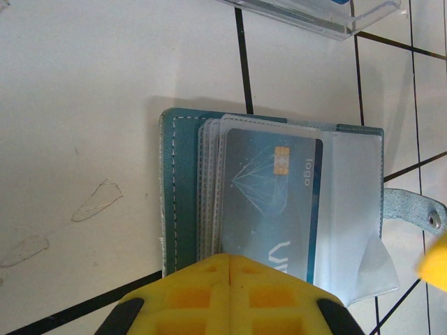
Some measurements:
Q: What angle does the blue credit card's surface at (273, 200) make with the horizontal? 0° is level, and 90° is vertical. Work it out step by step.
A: Normal (right, down, forward): [0.58, 0.06, -0.81]
Up: [0.61, -0.01, -0.79]
Result: 4°
